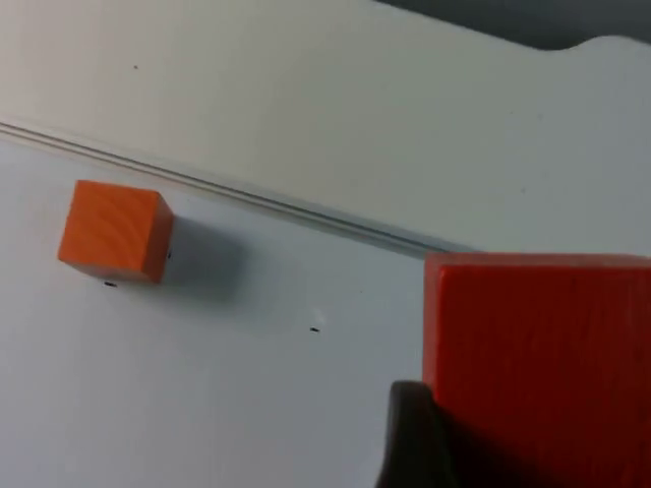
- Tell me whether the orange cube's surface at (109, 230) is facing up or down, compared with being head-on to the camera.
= up
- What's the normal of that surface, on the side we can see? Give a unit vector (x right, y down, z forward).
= x=0.02, y=-0.20, z=-0.98
